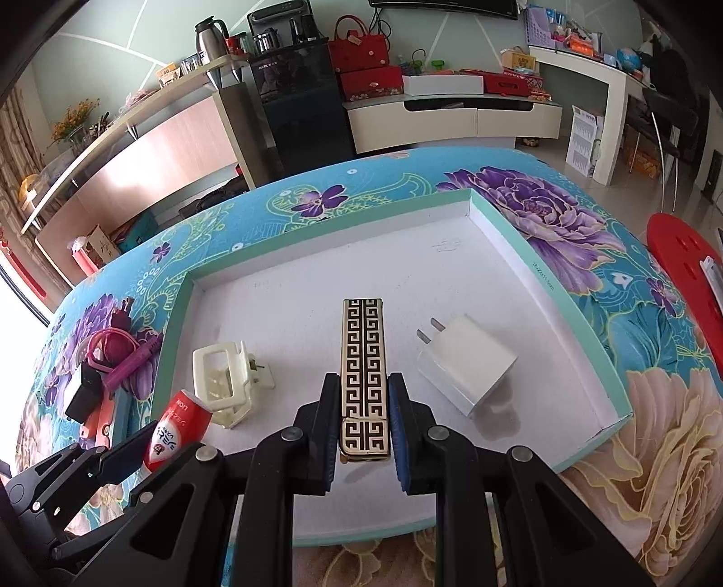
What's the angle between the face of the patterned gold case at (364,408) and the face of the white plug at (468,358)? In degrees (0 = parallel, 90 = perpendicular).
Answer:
17 deg
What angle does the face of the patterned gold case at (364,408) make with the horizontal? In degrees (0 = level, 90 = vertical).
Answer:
15 deg
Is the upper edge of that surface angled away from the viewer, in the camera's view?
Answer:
yes
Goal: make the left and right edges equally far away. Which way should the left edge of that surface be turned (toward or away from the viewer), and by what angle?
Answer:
turn it away from the viewer by 3 deg
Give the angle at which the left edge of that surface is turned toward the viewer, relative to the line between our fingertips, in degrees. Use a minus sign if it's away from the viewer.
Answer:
2
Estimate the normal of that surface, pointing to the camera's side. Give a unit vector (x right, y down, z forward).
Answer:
[0.04, -0.75, -0.66]
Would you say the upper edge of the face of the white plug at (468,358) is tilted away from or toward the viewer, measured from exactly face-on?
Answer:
away
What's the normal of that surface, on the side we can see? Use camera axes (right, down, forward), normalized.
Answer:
[-0.21, -0.63, -0.75]
